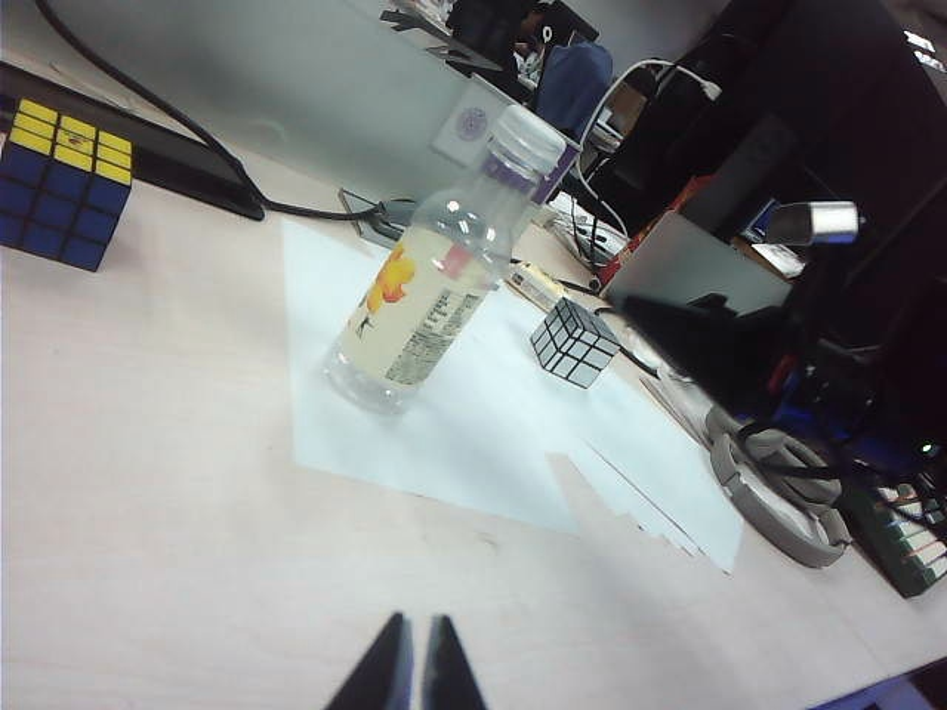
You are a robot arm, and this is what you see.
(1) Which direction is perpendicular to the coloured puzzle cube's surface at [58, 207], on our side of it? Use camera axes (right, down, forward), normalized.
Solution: x=0.35, y=0.65, z=-0.68
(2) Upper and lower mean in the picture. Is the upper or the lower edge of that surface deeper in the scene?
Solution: The lower edge.
